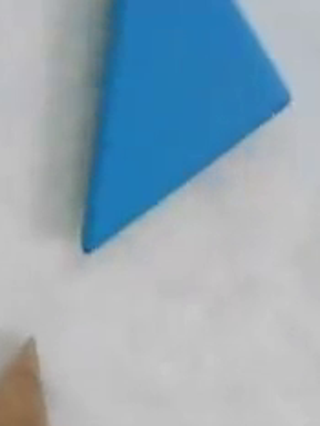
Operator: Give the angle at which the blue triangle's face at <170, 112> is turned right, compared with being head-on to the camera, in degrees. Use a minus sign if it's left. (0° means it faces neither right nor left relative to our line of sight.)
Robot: 7
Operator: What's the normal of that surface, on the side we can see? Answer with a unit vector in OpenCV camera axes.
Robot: (0.12, 0.17, -0.98)
